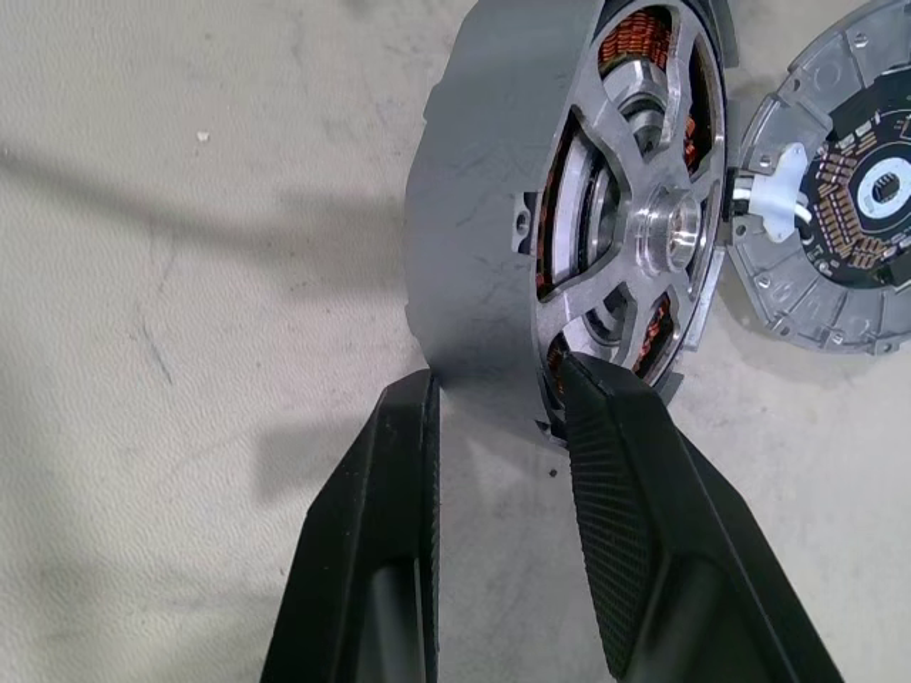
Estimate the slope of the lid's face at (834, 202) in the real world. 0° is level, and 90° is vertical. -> 24°
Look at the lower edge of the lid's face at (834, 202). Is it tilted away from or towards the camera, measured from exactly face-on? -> away from the camera
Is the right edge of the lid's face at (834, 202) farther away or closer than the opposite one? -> farther away
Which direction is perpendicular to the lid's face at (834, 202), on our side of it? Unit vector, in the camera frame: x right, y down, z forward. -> [0.20, 0.30, -0.93]
